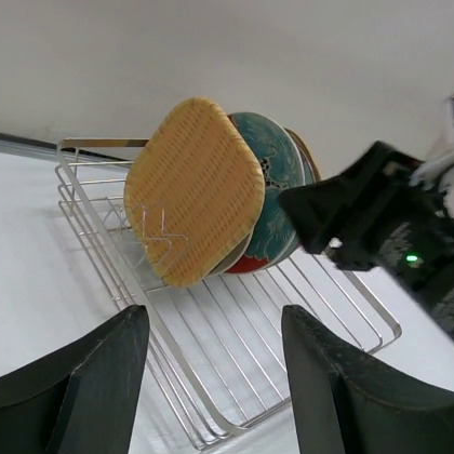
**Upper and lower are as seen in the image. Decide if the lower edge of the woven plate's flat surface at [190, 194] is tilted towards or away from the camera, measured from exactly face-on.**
Towards.

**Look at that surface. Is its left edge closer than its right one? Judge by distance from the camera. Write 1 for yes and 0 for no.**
0

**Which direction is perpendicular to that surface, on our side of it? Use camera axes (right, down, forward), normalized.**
x=-0.63, y=-0.08, z=-0.77

